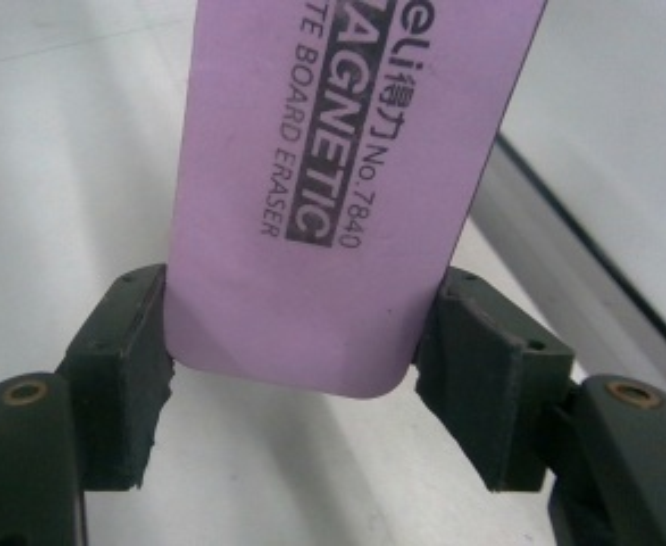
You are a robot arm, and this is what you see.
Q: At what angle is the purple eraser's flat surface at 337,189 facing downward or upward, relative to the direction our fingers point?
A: down by 4°
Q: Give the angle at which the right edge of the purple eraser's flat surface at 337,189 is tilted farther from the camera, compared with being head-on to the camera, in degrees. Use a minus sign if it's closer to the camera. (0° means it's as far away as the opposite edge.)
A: 6
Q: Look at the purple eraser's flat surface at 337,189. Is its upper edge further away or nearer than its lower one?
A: nearer
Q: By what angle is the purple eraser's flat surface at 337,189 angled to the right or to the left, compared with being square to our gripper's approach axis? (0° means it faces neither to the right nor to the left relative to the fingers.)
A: left by 4°
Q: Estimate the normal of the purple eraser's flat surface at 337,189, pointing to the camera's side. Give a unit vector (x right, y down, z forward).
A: (0.09, 0.37, -0.92)
